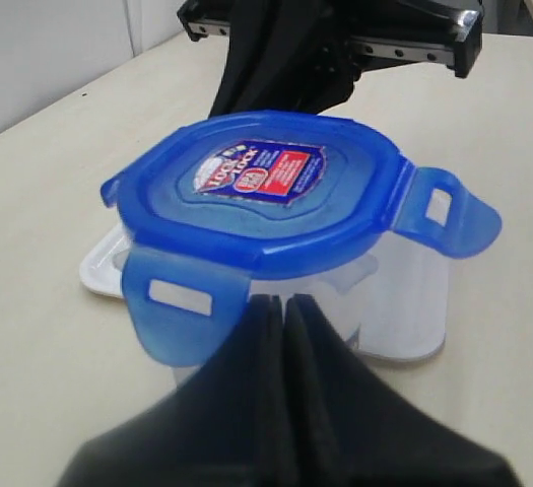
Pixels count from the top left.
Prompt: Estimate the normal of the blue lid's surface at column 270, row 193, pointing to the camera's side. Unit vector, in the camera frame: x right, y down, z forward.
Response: x=-0.10, y=-0.76, z=-0.64

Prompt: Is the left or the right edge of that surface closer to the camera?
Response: the right edge

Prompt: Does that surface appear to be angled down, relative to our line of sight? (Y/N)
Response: N

